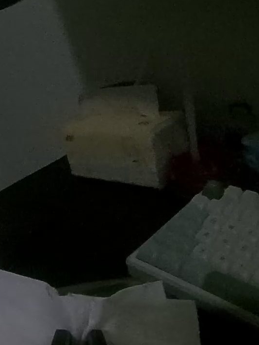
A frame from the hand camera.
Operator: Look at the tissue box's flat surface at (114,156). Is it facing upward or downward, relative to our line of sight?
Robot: downward
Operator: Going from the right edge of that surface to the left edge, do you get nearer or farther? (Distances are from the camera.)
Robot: farther
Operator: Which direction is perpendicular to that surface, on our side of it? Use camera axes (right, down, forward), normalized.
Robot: (-0.56, 0.38, -0.74)
